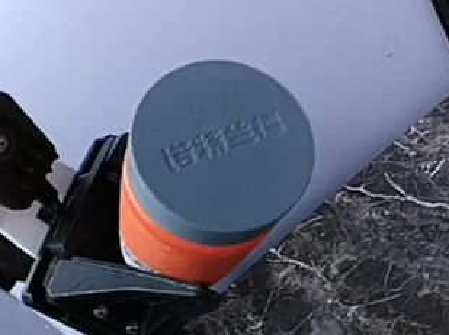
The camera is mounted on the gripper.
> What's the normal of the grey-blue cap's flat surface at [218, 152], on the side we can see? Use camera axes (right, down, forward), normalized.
(0.19, -0.35, -0.92)
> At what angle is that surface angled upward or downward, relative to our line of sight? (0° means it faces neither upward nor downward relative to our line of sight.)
23° upward
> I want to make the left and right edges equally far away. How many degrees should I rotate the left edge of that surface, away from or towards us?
Turn it 11° away from us
